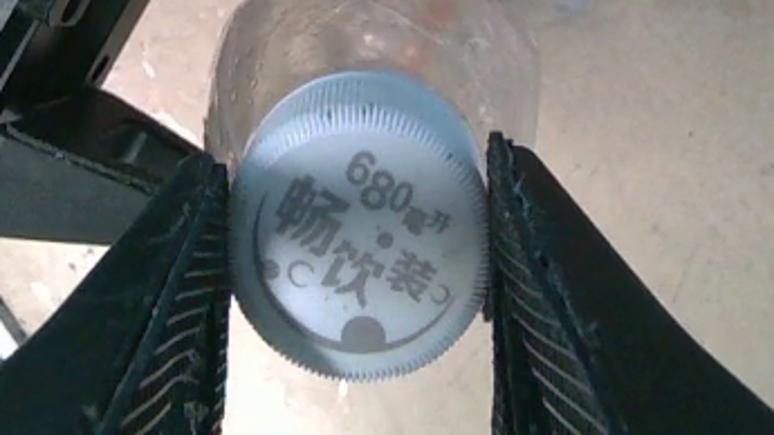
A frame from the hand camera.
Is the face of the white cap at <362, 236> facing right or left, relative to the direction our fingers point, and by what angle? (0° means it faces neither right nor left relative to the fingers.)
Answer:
4 degrees right
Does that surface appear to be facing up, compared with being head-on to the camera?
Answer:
no
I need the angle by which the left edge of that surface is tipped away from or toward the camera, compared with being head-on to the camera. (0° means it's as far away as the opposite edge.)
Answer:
3 degrees toward
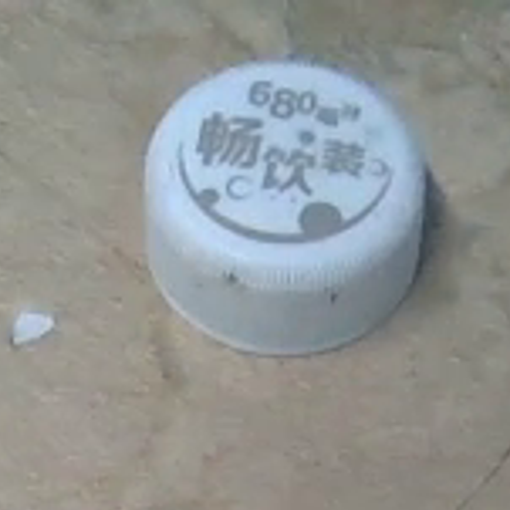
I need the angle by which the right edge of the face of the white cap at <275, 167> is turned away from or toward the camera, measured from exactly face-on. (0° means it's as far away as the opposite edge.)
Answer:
2 degrees away
